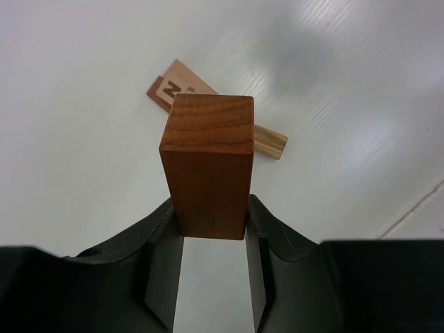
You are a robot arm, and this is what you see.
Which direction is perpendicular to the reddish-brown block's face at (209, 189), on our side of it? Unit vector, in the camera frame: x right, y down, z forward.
(-0.07, 0.79, -0.61)
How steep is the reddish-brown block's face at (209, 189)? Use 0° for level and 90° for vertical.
41 degrees
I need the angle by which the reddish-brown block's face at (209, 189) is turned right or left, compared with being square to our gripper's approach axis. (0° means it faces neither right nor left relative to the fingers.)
left by 4 degrees
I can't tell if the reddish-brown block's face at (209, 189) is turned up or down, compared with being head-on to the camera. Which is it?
down
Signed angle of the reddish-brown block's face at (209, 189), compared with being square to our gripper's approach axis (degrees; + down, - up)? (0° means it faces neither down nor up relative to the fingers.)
1
